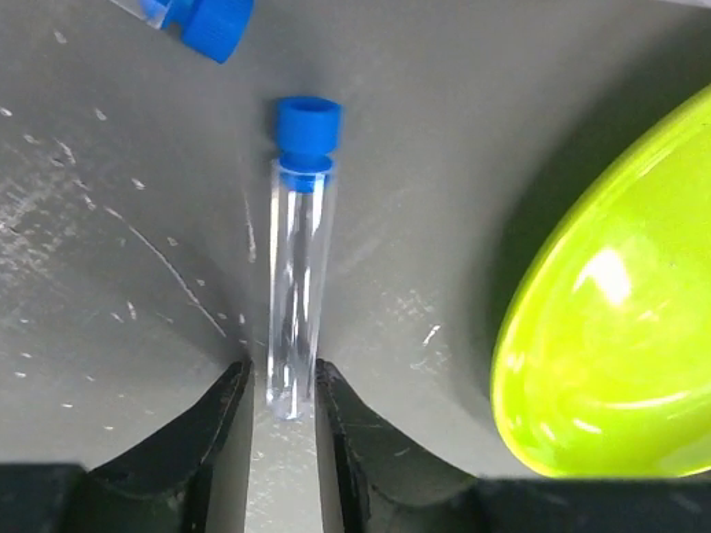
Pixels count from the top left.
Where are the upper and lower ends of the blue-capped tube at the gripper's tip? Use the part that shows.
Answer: [309, 97] and [287, 419]
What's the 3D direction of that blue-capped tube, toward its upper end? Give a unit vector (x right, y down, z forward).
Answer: x=0.12, y=-0.82, z=-0.56
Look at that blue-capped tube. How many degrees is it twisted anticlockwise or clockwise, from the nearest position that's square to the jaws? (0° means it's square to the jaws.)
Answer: 3° clockwise
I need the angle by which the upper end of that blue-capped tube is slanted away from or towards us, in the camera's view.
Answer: 38° towards us
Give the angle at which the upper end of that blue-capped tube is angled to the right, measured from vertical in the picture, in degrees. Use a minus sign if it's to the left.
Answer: 4
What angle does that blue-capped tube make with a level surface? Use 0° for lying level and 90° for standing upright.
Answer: 3°
